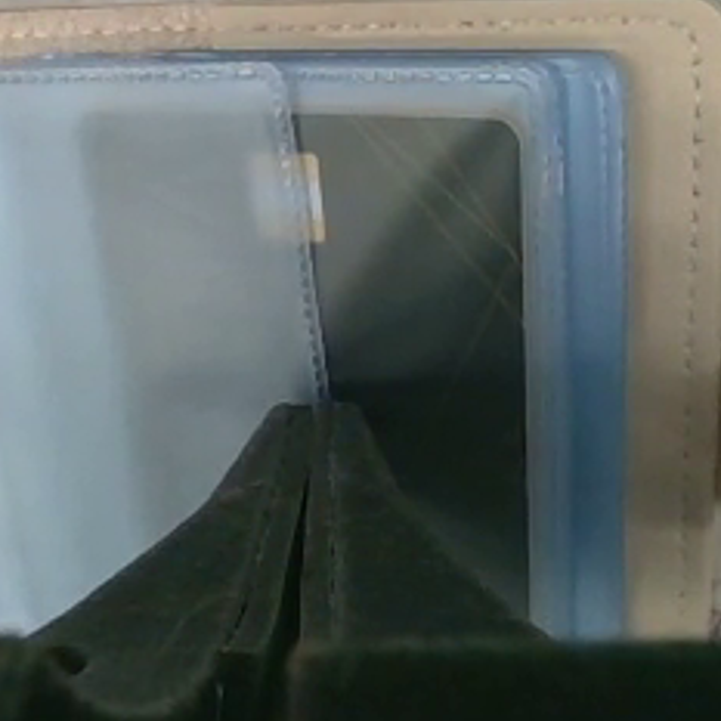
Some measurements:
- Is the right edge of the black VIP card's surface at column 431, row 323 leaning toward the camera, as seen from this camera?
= yes
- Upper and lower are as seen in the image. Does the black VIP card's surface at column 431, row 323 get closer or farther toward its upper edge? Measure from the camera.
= closer
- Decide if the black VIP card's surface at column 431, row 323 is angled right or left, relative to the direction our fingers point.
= left
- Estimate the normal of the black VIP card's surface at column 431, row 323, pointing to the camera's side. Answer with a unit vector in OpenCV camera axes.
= x=-0.28, y=0.44, z=-0.85
